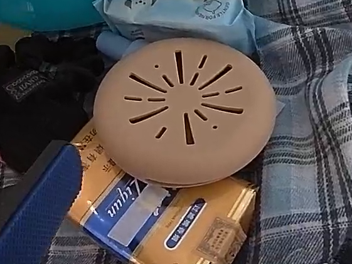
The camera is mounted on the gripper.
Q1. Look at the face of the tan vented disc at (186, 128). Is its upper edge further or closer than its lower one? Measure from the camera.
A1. further

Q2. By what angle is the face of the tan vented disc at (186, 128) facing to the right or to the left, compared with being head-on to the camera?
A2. left by 3 deg

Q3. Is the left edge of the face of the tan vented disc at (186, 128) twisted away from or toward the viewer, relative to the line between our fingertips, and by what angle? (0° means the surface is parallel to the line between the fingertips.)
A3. toward by 3 deg

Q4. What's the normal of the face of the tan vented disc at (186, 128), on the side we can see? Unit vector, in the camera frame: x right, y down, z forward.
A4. (-0.07, -0.54, -0.84)

